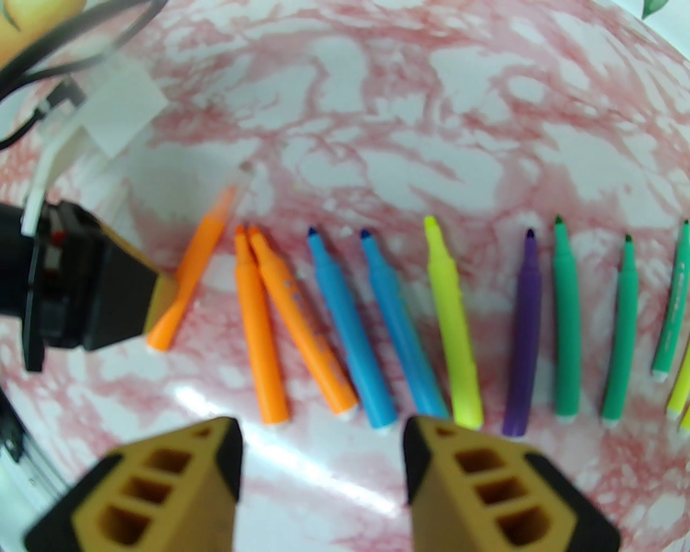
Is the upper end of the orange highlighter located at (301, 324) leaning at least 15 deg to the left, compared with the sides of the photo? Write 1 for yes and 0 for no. 1
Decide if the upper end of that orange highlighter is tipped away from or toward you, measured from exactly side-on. away from me
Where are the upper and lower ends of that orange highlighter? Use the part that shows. (253, 227) and (351, 418)
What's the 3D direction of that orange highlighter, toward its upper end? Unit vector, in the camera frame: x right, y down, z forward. x=-0.48, y=-0.86, z=0.20
